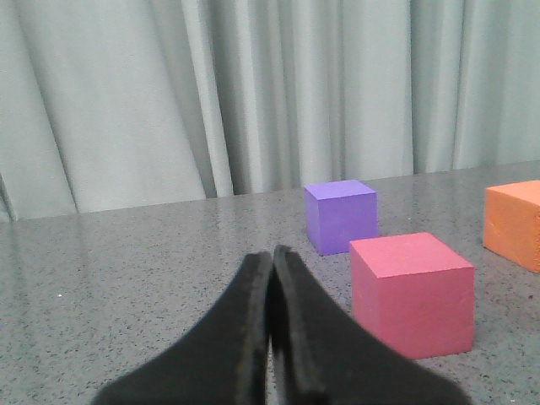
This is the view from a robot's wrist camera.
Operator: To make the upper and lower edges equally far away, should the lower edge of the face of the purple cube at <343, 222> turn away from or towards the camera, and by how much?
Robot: turn it towards the camera by 19 degrees
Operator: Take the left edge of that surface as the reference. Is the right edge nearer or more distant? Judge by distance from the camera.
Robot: more distant
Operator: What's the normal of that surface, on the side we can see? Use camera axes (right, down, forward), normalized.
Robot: [0.14, 0.27, -0.95]
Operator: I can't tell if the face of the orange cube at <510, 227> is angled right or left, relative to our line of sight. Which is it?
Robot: left
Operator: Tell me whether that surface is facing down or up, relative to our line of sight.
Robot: down
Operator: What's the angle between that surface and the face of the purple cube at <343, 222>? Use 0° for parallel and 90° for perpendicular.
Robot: 86 degrees
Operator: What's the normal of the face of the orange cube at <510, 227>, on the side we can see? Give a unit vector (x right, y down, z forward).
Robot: [-0.97, 0.16, -0.16]
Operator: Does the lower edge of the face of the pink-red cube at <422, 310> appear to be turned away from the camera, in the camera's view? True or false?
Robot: true
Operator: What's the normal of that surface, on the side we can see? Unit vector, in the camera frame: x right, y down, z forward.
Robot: [0.07, 0.28, -0.96]
